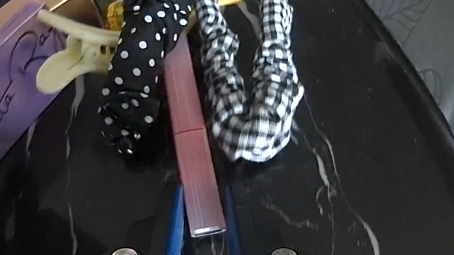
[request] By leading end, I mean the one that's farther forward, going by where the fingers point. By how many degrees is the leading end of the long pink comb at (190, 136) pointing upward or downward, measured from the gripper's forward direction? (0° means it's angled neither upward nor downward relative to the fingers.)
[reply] 47 deg up
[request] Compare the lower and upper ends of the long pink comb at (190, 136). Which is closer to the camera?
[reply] Lower
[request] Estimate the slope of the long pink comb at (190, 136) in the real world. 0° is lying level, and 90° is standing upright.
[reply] 8 deg
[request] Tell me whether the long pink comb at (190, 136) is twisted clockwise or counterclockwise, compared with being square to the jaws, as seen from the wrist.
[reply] CCW
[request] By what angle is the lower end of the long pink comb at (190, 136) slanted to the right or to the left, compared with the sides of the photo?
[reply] 11 deg right
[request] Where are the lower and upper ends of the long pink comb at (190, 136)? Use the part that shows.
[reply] (210, 234) and (171, 38)
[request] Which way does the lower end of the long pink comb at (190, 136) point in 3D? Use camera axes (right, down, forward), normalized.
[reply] x=0.22, y=0.90, z=-0.38
